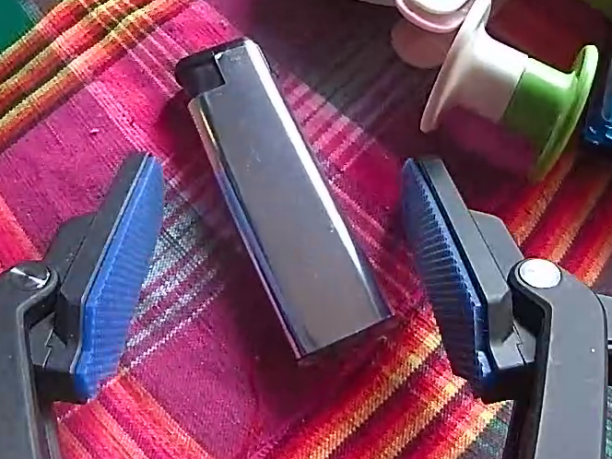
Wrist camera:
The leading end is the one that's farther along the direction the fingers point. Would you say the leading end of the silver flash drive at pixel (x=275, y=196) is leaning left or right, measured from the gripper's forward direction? Left
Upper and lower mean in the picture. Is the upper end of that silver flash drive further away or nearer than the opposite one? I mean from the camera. Further away
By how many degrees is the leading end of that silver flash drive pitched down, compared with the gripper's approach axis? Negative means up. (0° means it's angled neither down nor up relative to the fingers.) -39
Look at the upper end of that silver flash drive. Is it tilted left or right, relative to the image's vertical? Left
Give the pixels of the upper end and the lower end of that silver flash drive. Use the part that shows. (x=212, y=47) and (x=342, y=342)
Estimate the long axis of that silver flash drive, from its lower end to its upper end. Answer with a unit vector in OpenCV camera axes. (-0.40, -0.89, 0.22)
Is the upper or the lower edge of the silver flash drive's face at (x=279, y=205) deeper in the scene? Upper
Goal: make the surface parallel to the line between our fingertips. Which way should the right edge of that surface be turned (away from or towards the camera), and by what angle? Turn it away from the camera by 4°
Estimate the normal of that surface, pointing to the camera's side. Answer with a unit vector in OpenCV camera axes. (-0.02, -0.23, -0.97)
